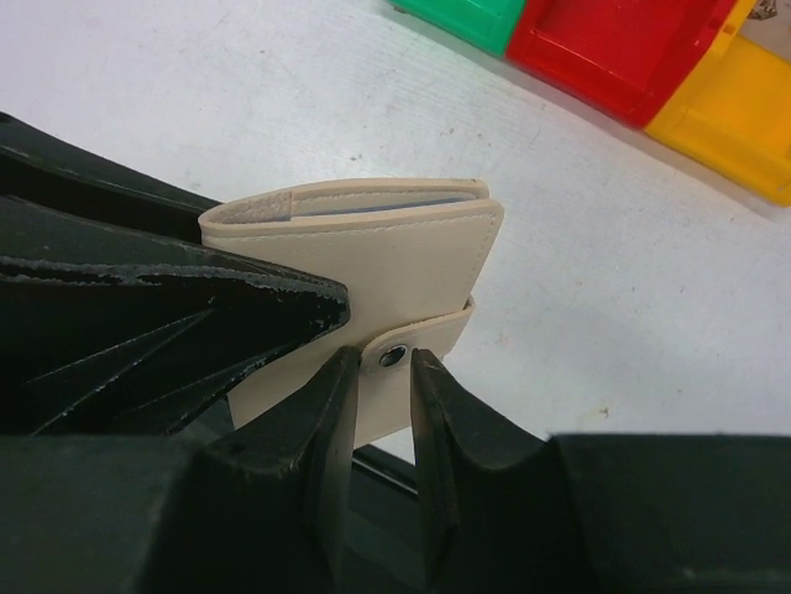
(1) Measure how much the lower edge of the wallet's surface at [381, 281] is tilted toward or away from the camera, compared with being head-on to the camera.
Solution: 43 deg away from the camera
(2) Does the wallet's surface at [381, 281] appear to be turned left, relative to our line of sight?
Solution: No
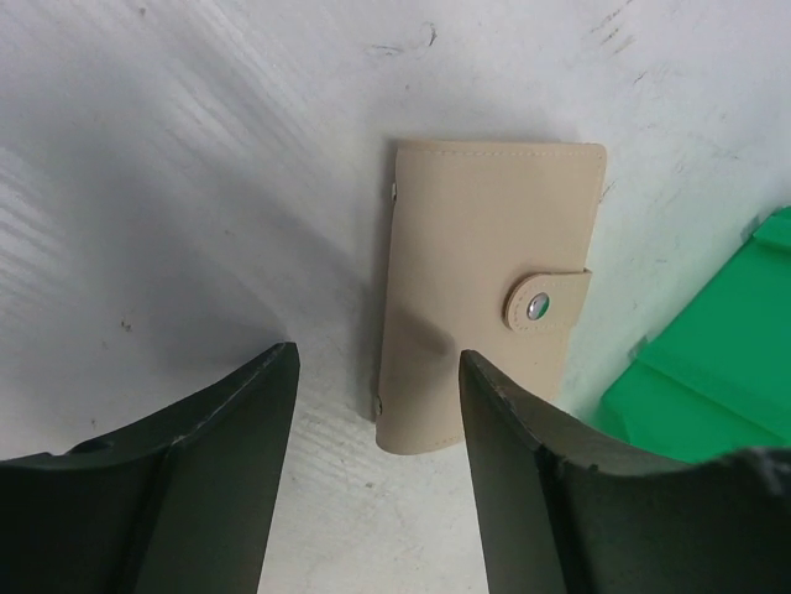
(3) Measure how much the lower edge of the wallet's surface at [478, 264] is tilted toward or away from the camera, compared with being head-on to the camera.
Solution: 20 deg away from the camera
